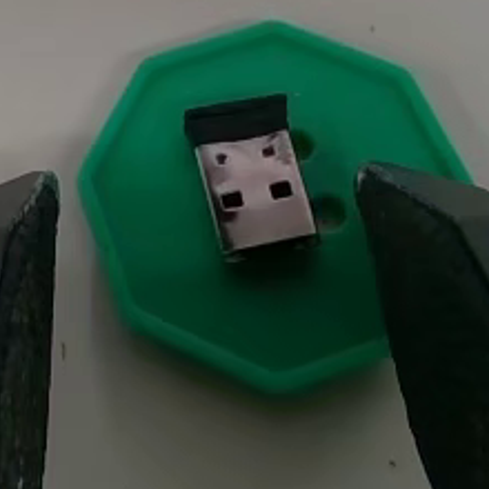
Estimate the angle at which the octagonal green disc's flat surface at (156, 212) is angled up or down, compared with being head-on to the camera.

up by 25°

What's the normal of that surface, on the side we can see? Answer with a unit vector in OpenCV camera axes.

[0.04, -0.39, -0.92]

